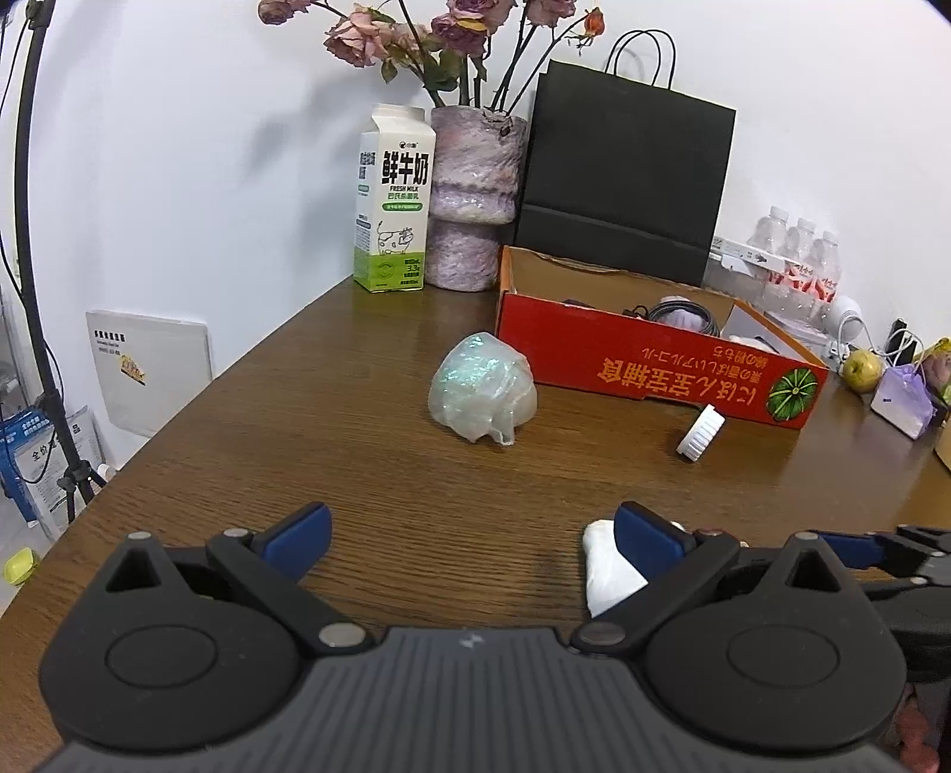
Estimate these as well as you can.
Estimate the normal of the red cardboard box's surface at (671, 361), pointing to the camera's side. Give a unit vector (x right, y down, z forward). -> [-0.08, 0.49, -0.87]
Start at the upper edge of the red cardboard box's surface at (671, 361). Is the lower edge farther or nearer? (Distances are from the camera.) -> Farther.
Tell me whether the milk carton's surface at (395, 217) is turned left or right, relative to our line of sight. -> Right.
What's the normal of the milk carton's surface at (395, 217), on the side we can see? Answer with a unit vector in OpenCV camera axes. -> [0.52, 0.45, -0.73]
